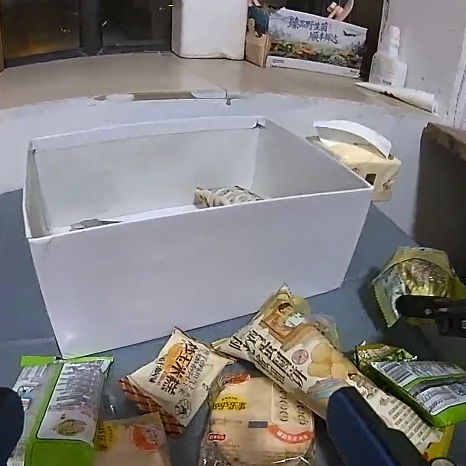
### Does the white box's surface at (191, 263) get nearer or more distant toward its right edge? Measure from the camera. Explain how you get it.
Normal (right, down, forward): [0.44, 0.55, -0.71]
Result: more distant

